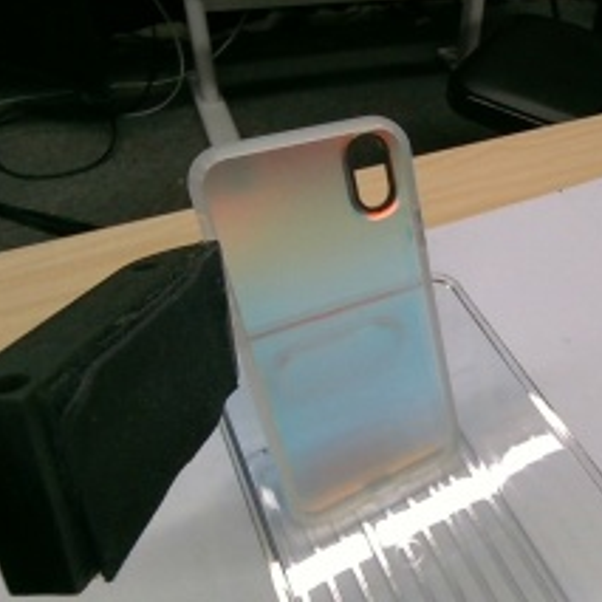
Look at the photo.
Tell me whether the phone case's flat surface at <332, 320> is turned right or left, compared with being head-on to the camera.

Right.

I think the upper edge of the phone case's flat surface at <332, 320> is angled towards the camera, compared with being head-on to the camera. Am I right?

Yes.

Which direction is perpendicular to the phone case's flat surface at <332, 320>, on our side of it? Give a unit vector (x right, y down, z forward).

[0.30, 0.34, -0.89]

